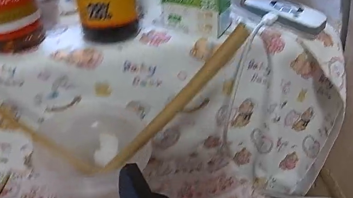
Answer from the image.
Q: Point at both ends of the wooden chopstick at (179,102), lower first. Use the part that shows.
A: (105,172) and (246,27)
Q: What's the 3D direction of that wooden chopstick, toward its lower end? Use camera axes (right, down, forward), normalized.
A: [-0.65, 0.65, 0.39]
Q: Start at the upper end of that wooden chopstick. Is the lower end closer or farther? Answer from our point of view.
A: farther
